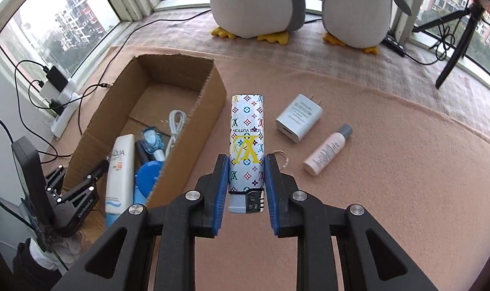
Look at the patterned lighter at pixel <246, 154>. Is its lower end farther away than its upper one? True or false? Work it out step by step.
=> Ends: lower <243, 213>; upper <250, 94>
Axis, upper to lower (right, down, forward): (-0.06, 0.98, -0.17)
Result: False
